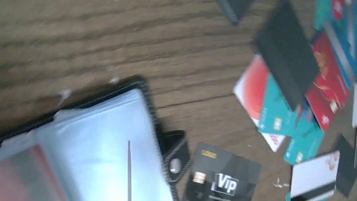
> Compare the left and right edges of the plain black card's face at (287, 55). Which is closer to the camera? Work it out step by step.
Normal (right, down, forward): x=0.60, y=-0.02, z=-0.80
Result: the left edge
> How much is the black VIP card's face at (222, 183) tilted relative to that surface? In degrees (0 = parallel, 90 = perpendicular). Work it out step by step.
Normal (right, down, forward): x=0.62, y=0.00, z=-0.78
Other normal: x=0.60, y=-0.02, z=-0.80
Result: 2°
